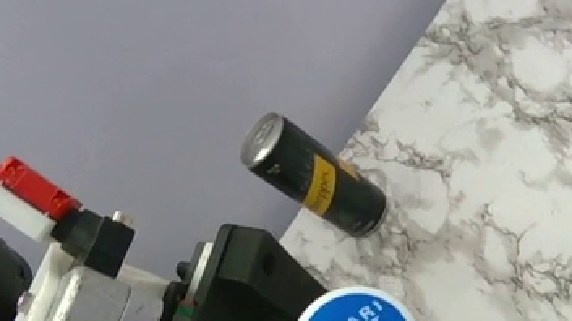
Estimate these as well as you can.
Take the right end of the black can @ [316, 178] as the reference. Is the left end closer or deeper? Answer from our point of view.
Closer.

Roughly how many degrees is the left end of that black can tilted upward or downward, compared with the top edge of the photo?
36 degrees up.

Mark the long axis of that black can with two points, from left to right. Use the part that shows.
[251, 130] and [379, 223]

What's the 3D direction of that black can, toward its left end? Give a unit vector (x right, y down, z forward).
[-0.72, -0.51, -0.47]

